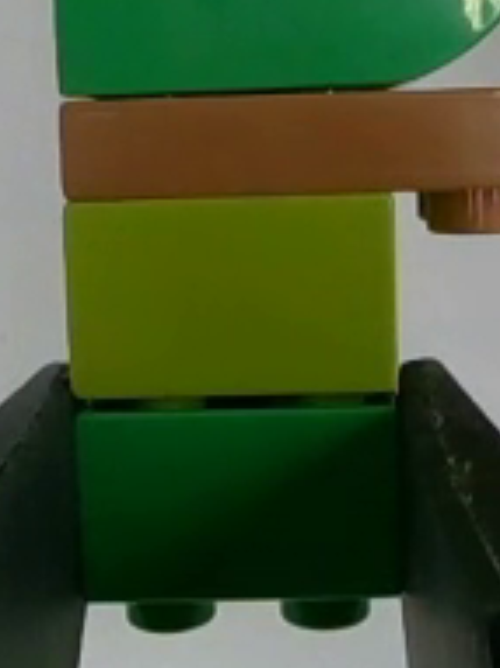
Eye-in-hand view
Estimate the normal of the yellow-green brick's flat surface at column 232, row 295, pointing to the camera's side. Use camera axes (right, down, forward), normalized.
[-0.03, 0.21, -0.98]
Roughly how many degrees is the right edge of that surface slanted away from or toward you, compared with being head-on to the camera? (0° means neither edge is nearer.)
2° toward
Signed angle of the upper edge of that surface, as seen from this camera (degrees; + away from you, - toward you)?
-10
